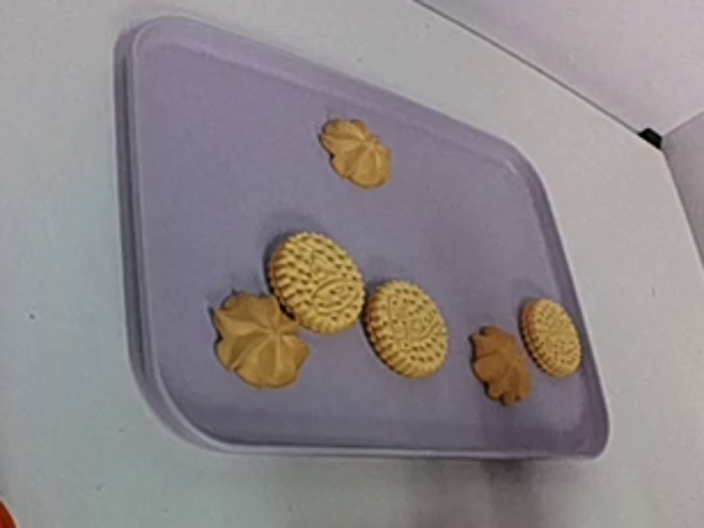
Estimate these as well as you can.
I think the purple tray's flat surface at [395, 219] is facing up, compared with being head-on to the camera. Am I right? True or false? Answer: true
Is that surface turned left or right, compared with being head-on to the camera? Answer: right
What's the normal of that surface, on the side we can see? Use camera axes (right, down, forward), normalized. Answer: [0.63, -0.44, -0.65]
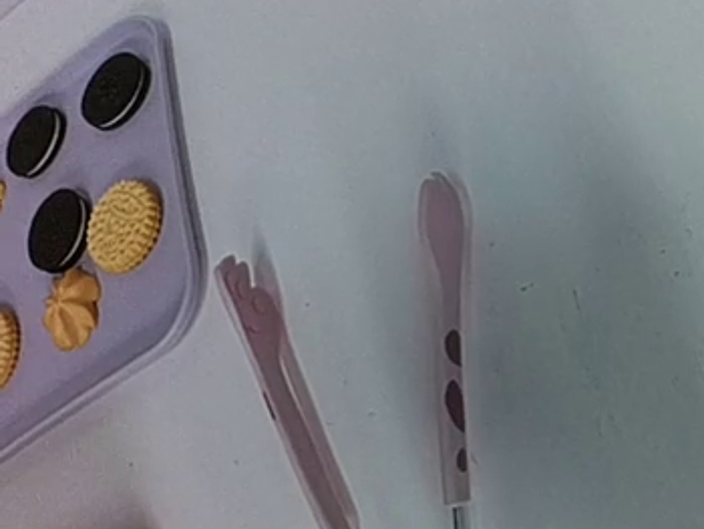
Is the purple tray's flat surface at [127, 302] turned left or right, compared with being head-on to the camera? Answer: left
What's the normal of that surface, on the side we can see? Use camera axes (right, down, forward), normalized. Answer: [-0.42, -0.29, -0.86]
